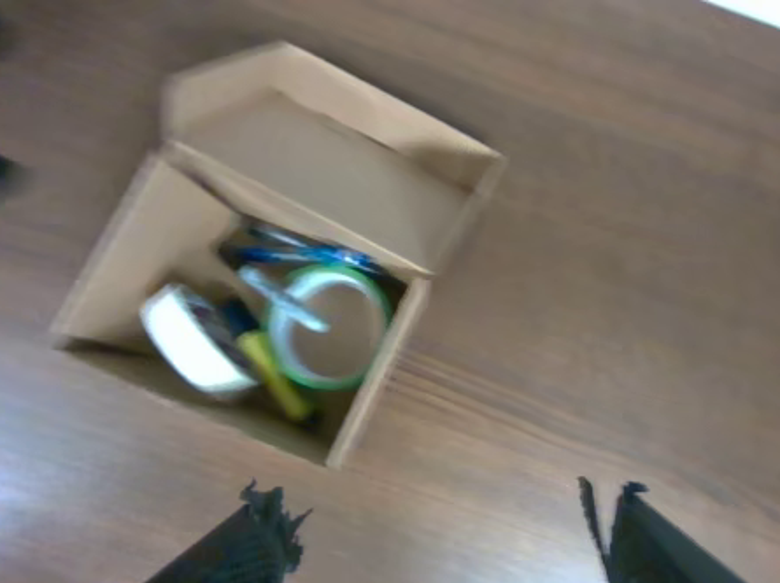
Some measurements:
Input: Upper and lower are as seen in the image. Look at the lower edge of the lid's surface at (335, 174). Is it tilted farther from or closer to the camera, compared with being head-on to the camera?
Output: closer
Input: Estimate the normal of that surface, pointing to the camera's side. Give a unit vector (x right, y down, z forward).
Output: x=0.31, y=-0.71, z=-0.63
